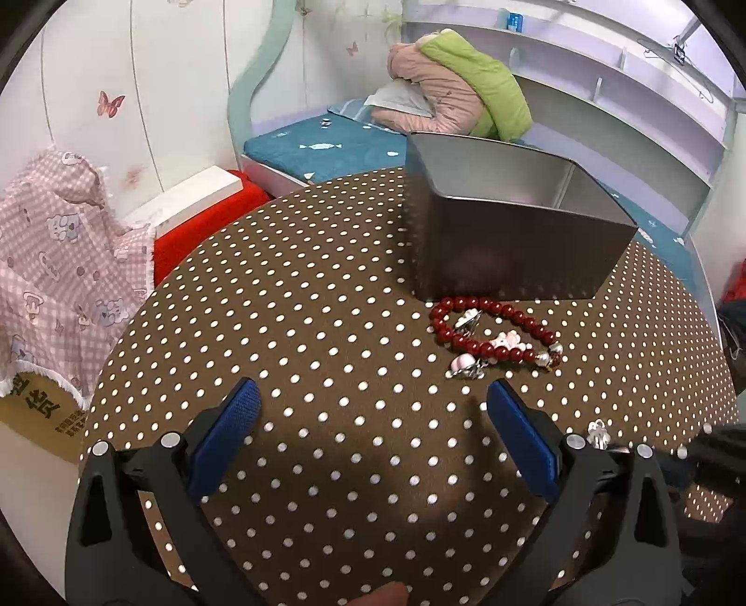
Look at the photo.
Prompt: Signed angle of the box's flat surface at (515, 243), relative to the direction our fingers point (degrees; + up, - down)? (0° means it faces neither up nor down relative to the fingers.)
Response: -35

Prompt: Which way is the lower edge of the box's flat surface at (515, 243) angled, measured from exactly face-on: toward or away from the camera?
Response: Away from the camera.

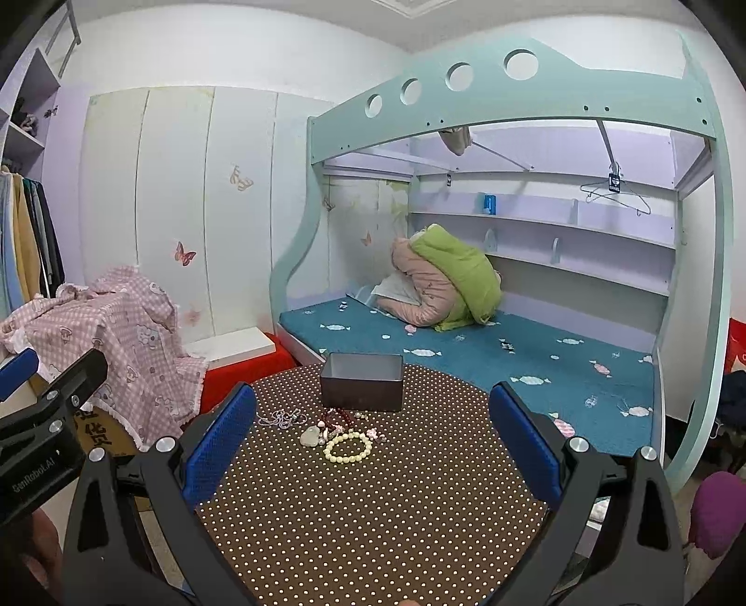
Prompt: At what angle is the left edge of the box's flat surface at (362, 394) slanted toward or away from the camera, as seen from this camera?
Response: Away from the camera by 8 deg.

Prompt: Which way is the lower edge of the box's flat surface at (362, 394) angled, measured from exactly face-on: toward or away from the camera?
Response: Away from the camera.

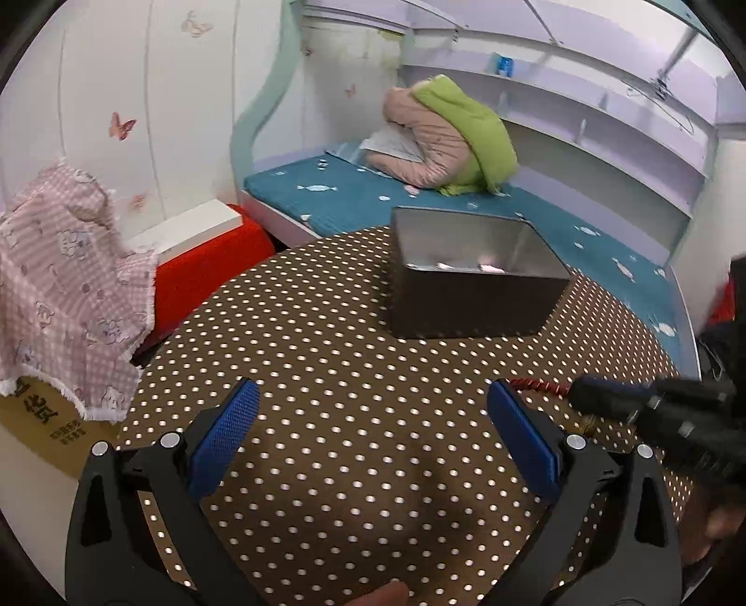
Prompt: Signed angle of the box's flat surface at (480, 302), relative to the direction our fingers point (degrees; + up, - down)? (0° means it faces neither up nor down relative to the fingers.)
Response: -28

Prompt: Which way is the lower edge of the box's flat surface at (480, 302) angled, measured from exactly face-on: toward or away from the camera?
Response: Away from the camera.

